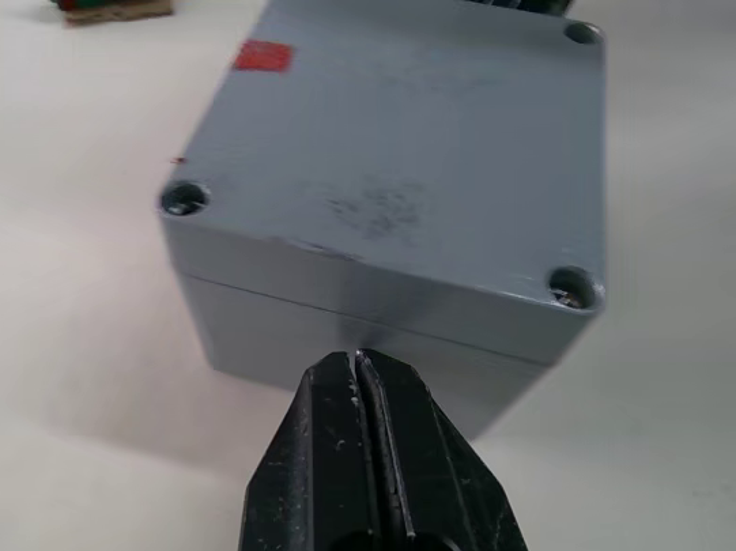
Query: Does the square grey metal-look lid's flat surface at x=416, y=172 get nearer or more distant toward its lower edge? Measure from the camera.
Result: nearer
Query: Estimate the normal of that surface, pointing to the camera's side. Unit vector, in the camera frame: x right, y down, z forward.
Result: (0.12, -0.59, -0.80)
